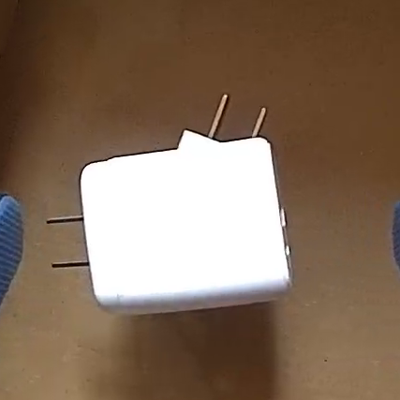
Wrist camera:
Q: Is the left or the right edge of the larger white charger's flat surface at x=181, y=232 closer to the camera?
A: right
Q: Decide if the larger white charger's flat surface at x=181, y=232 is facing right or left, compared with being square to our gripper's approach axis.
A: left
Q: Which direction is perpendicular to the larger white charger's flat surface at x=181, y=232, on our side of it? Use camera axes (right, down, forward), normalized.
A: x=-0.16, y=-0.01, z=-0.99
